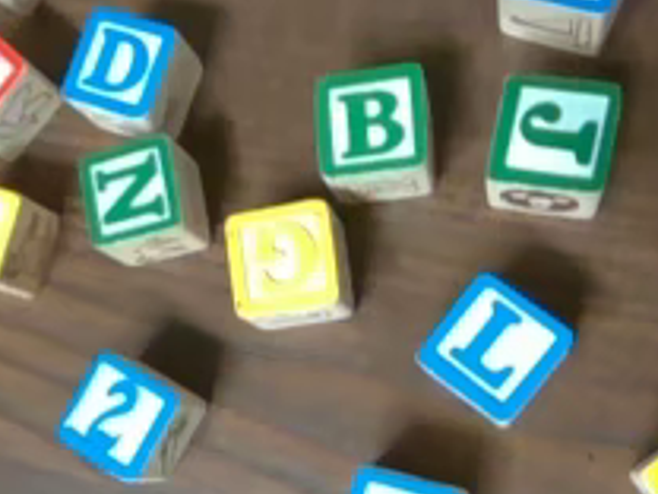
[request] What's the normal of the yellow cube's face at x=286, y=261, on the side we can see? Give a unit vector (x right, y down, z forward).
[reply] [-0.16, -0.20, -0.97]
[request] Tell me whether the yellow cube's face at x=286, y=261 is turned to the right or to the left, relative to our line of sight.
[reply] left
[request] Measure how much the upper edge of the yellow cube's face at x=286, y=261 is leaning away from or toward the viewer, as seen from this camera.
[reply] away by 11 degrees
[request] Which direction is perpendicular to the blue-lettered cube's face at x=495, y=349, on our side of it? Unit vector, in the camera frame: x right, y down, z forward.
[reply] [-0.17, -0.21, -0.96]
